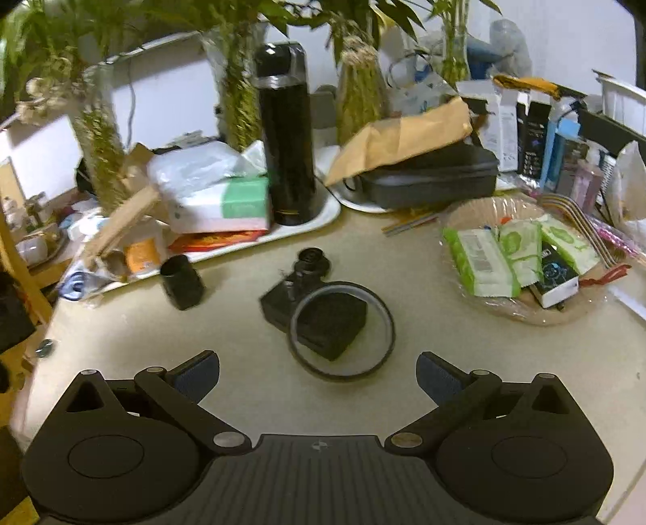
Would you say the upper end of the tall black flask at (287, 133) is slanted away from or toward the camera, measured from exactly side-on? toward
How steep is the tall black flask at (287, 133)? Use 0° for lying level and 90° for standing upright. 89°
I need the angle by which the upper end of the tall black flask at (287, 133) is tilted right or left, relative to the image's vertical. left by 6°
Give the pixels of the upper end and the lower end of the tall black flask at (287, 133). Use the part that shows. (278, 42) and (298, 225)
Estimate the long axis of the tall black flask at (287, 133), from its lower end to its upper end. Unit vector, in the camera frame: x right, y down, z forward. x=-0.06, y=-0.78, z=-0.62
